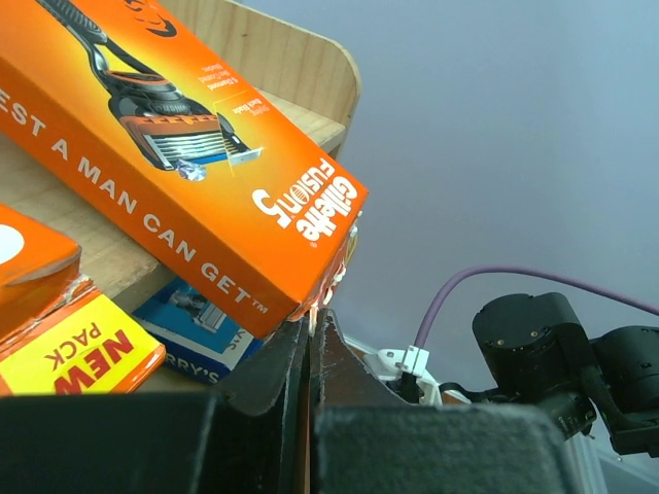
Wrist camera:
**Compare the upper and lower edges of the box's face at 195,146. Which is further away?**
upper

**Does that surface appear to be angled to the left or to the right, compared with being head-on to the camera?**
right

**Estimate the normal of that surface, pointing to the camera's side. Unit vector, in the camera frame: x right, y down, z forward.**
x=0.56, y=-0.58, z=-0.59

